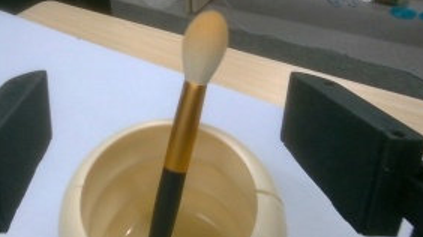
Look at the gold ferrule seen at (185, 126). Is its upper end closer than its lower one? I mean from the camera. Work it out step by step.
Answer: Ends: upper (196, 83); lower (173, 171)
Axis, lower to upper (right, down, forward): (0.26, -0.94, -0.24)
Result: yes
